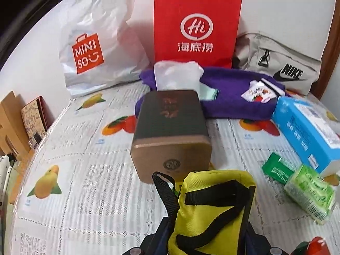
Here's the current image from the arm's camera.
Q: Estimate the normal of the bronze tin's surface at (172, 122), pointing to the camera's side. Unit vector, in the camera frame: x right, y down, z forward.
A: [-0.06, -0.78, -0.62]
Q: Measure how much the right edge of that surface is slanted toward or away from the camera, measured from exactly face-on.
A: 4 degrees toward
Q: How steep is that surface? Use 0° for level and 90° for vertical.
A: 1 degree
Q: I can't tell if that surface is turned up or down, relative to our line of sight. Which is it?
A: up
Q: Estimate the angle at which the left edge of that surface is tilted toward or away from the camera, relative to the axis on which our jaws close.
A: 5 degrees toward
